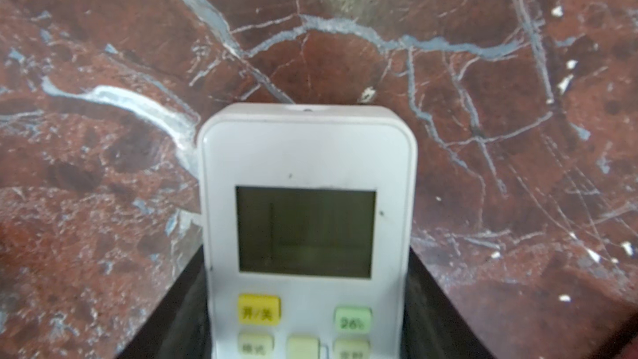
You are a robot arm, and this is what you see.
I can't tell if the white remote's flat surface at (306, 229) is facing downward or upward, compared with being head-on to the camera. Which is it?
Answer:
down
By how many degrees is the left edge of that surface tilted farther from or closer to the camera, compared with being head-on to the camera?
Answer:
3 degrees farther
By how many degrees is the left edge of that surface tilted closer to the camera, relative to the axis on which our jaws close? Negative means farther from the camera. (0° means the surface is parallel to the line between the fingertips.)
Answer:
-3
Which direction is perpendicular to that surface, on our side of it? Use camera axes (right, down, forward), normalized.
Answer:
[0.00, 0.43, -0.90]
